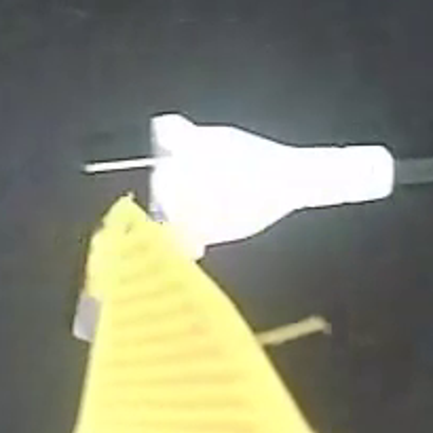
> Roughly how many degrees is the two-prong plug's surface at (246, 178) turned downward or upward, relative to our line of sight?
21 degrees down
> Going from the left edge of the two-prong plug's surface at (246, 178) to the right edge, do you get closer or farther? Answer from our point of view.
Farther
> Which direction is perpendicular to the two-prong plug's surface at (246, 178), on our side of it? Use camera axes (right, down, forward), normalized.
(0.38, 0.36, -0.86)
